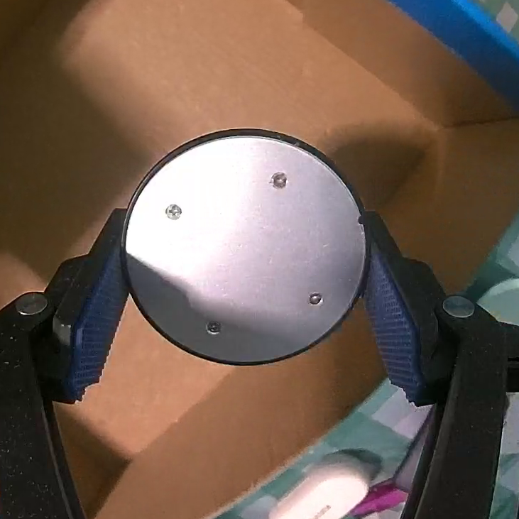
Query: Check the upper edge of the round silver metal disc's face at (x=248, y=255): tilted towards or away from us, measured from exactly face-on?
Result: towards
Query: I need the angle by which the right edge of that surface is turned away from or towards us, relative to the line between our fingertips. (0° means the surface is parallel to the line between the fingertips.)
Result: 1 degree away
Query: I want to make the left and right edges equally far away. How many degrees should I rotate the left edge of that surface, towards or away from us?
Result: turn it 2 degrees away from us
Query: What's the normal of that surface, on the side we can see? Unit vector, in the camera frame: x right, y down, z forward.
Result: [0.05, 0.24, -0.97]
